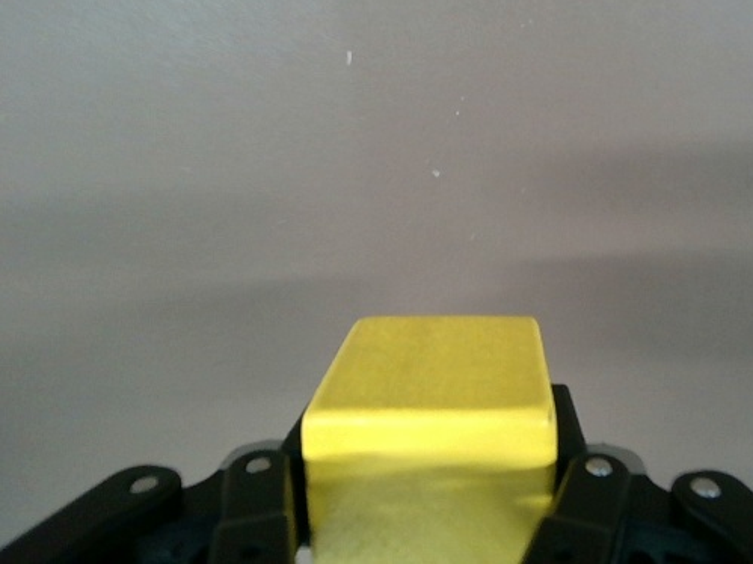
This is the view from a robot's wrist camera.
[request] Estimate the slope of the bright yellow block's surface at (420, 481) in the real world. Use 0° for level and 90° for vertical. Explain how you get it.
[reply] Normal (right, down, forward): [-0.20, 0.28, -0.94]
Up: [-0.18, 0.35, -0.92]
Result: 4°
